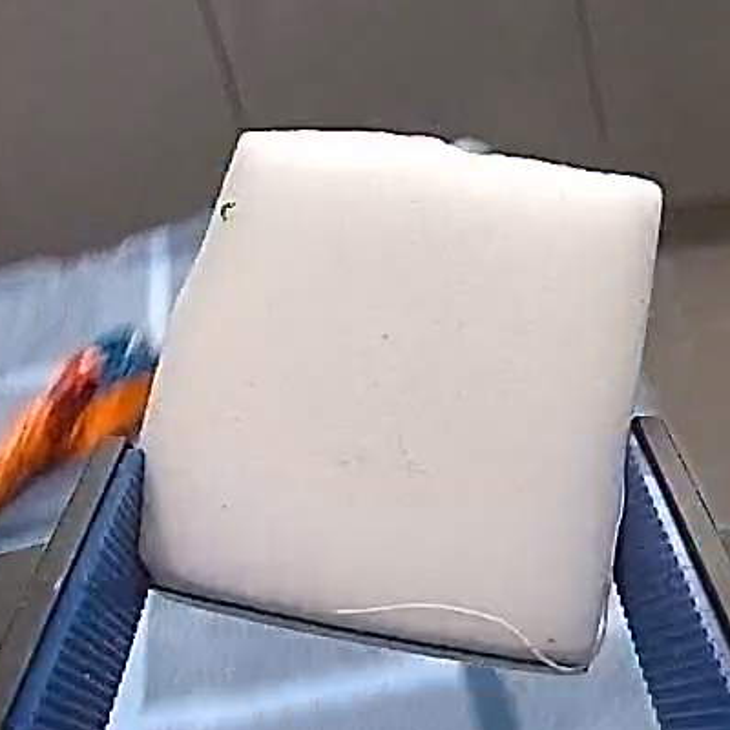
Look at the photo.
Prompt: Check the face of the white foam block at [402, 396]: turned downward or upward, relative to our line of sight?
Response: upward

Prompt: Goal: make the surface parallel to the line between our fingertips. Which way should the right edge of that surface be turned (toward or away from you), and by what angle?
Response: turn it 5° away from me

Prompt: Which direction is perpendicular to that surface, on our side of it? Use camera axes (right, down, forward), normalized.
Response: (-0.09, -0.39, -0.92)

